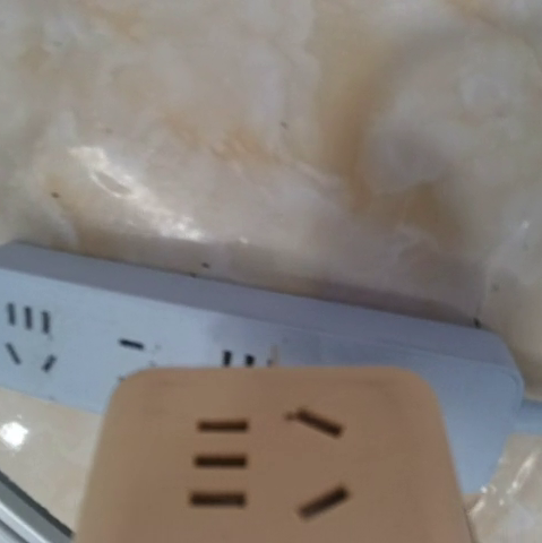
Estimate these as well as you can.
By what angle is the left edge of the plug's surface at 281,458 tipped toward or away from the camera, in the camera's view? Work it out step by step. Normal (right, down, forward): x=0.00, y=-0.80, z=-0.60
Result: 1 degree toward.
